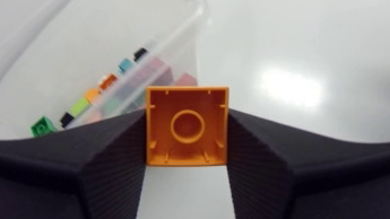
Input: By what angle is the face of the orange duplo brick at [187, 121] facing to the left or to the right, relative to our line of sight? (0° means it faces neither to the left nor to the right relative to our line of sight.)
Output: To the right by 2°
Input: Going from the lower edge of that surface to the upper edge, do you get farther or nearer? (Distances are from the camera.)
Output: Nearer
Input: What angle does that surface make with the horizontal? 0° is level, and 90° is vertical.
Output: 39°
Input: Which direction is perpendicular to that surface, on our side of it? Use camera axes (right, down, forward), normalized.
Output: (0.07, 0.19, -0.98)
